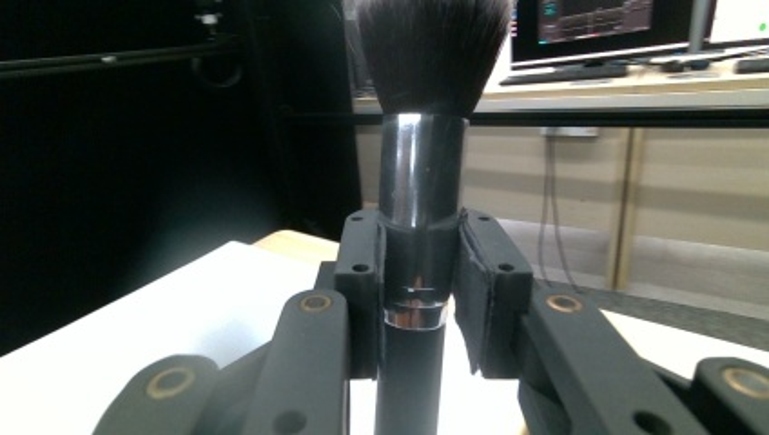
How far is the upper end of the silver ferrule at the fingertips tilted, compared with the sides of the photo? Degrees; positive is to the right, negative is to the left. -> 6
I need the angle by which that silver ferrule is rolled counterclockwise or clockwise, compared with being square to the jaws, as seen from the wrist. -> 5 deg CW
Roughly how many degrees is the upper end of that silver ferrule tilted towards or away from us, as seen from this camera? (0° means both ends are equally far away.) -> 13 deg towards
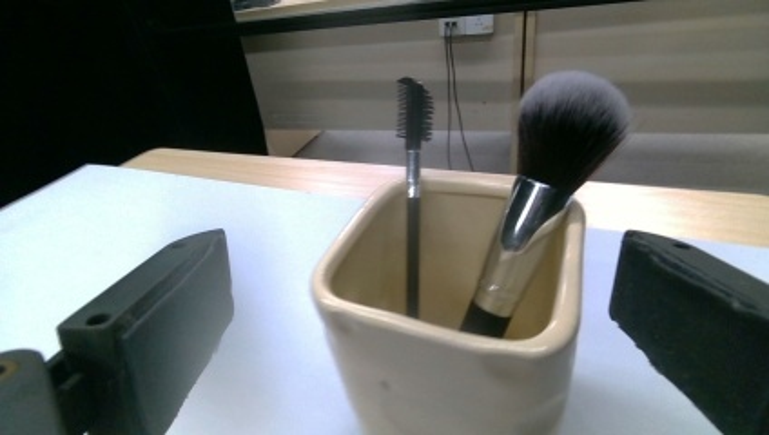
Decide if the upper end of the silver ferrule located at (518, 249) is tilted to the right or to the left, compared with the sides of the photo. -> right
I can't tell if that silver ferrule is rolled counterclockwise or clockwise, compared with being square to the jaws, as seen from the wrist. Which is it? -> CW
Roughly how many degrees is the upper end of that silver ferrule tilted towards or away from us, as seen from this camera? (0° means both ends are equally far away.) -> 14 deg towards
